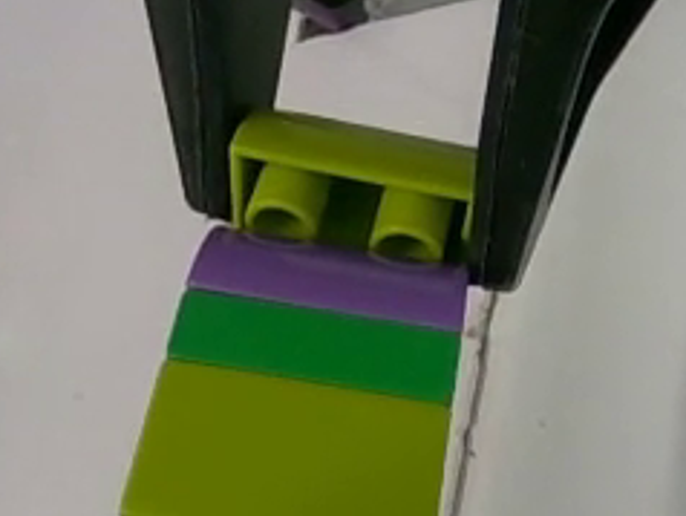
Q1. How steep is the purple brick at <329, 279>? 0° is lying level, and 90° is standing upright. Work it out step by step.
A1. Ends: left <192, 257>; right <466, 301>
Axis, right to left (right, down, forward): x=-0.99, y=-0.16, z=0.04
Up: x=-0.68, y=-0.31, z=-0.67
Result: 44 deg

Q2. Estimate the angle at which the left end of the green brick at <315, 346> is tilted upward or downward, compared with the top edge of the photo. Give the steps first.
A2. Ends: left <173, 322>; right <457, 371>
Result: 10 deg up

